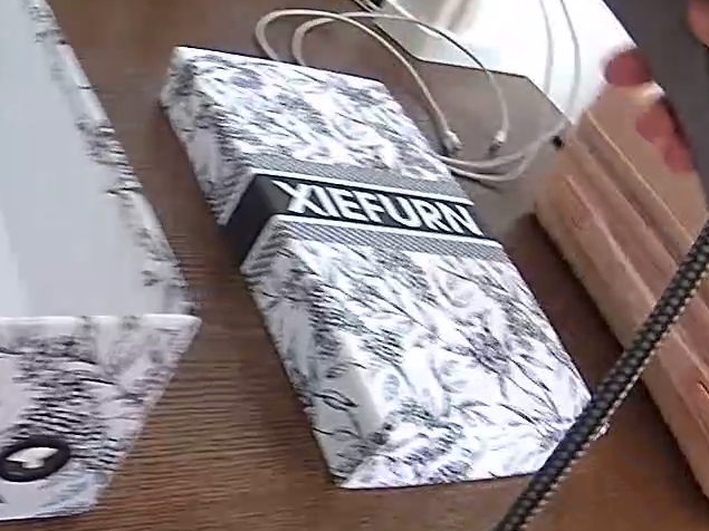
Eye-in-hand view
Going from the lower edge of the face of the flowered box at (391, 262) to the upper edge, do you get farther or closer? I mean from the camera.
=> Farther
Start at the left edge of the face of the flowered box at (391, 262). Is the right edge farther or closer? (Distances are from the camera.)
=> Farther
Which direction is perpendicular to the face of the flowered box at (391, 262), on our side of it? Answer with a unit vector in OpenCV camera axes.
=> [0.46, -0.71, -0.54]
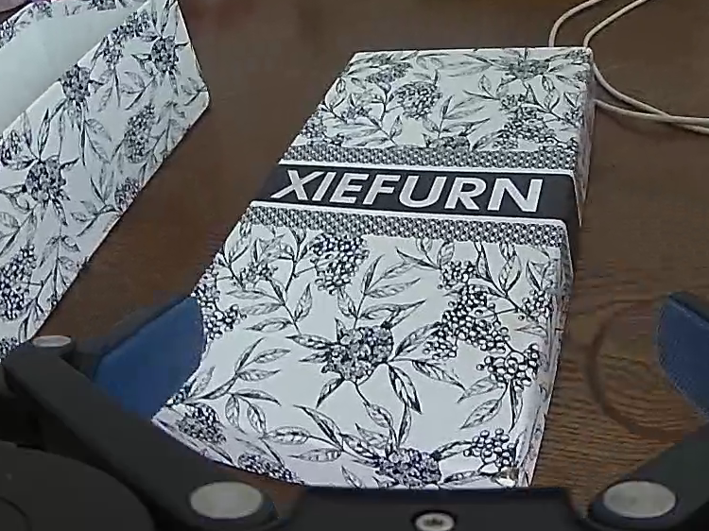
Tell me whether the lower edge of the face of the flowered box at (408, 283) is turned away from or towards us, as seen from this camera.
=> Towards us
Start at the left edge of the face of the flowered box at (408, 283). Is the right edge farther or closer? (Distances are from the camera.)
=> Closer
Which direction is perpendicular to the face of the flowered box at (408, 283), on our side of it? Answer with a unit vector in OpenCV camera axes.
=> [-0.23, -0.70, -0.68]
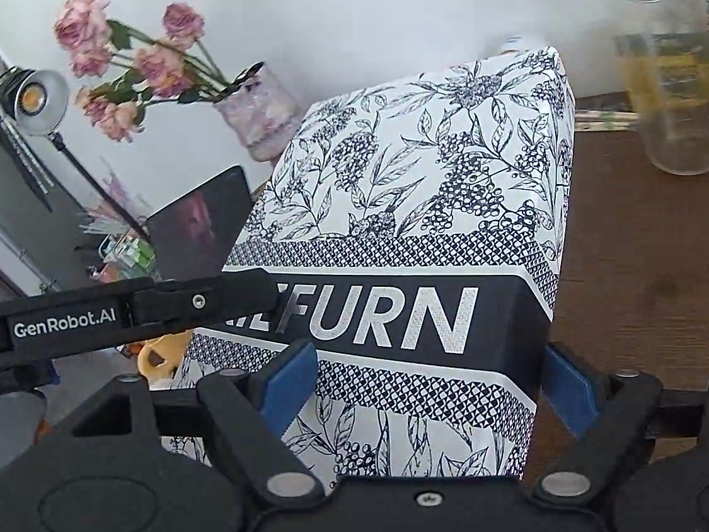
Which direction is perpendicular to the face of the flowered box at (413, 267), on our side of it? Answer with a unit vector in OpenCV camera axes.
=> [-0.51, -0.49, -0.71]
